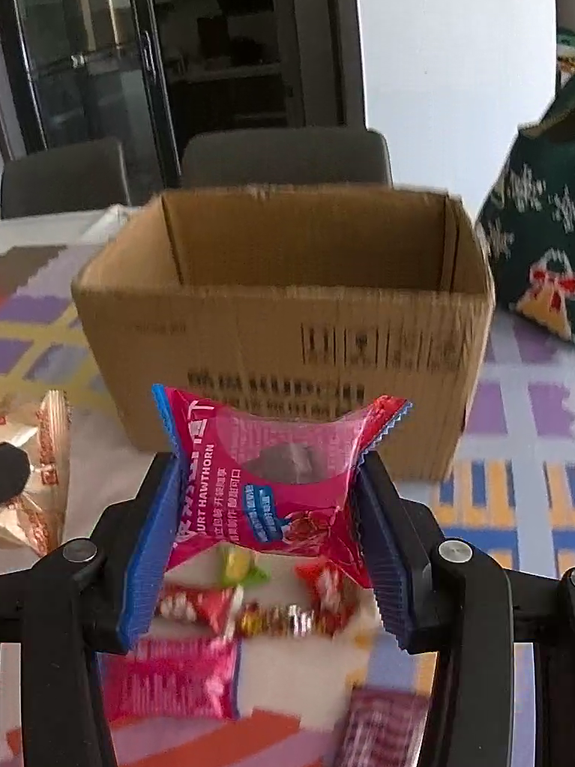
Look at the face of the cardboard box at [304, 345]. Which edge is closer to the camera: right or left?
right
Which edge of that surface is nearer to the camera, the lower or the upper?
upper
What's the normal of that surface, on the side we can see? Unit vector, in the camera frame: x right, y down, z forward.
x=-0.19, y=0.69, z=-0.69
